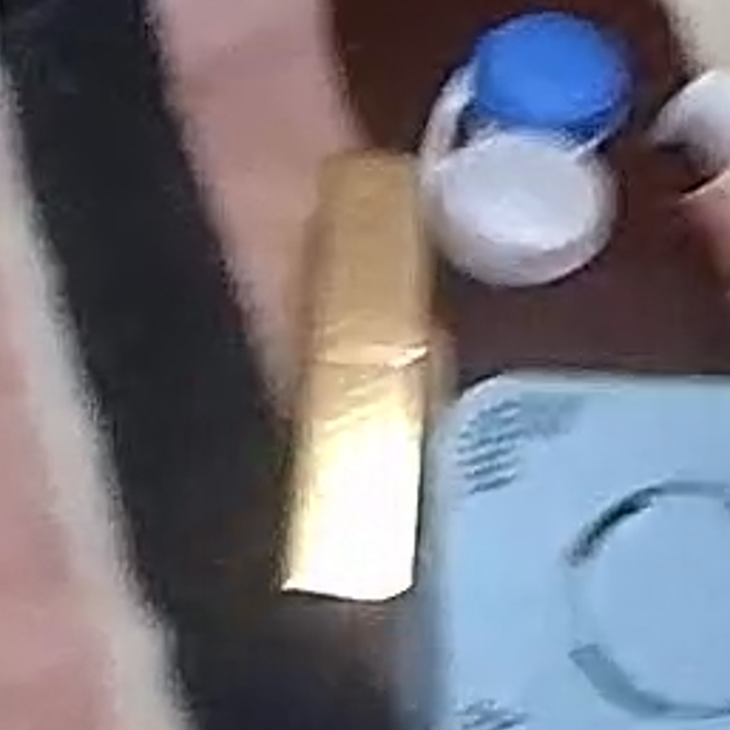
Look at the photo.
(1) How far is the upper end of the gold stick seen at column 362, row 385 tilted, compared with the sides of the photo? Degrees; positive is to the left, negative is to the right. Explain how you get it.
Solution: Ends: upper column 378, row 152; lower column 345, row 617
Result: -4
